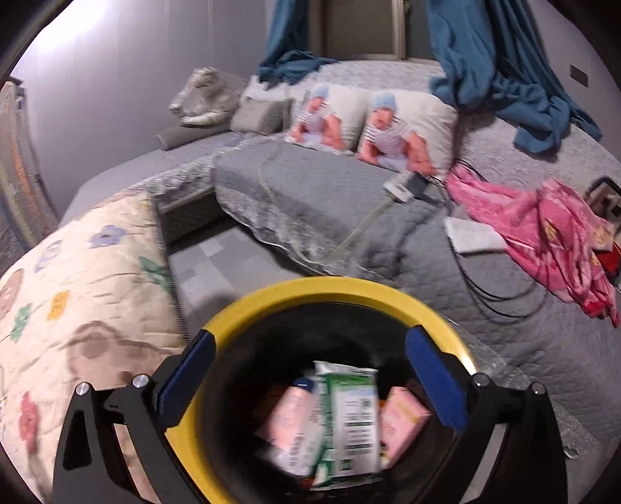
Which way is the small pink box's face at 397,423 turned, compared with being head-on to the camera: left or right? Left
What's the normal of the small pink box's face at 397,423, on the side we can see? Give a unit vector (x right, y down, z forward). [-0.81, -0.45, -0.37]
